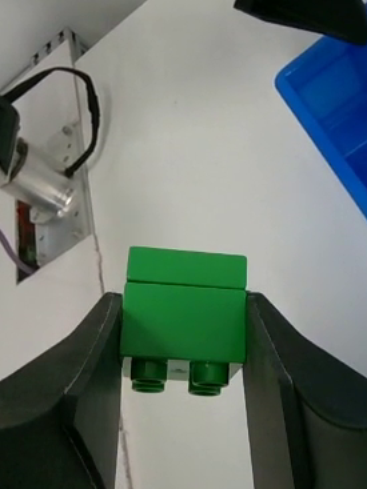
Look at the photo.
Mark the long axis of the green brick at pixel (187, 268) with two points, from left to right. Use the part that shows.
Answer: (127, 262) and (247, 274)
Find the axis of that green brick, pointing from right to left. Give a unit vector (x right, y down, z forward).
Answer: x=-0.99, y=-0.10, z=-0.03
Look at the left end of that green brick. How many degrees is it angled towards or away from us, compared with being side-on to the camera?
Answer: 3° towards
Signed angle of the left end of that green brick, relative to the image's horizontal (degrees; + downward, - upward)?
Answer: -6
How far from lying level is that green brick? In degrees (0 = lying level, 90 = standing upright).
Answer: 40°
